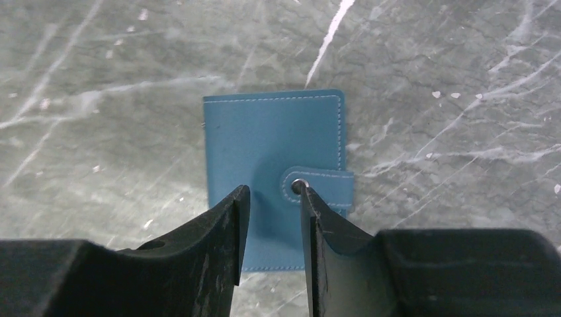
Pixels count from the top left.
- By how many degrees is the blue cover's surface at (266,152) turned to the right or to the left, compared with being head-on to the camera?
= 7° left
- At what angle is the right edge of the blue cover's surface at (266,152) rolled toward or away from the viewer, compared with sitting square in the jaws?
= 3° toward
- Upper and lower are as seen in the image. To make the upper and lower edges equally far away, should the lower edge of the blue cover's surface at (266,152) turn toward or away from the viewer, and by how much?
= turn it 7° toward the viewer
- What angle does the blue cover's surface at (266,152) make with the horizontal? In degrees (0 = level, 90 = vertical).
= 2°
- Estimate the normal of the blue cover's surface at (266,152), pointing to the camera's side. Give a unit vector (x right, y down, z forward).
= (-0.07, 0.15, -0.99)
